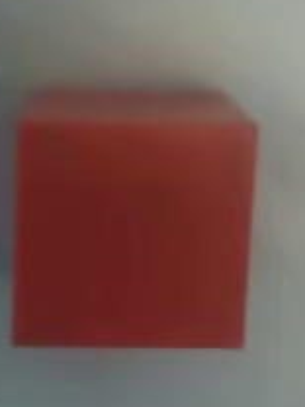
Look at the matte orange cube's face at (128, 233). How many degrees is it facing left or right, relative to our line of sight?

0°

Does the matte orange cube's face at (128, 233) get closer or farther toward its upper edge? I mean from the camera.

Closer

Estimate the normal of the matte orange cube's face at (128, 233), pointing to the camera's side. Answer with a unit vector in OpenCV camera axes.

[0.02, 0.26, -0.97]

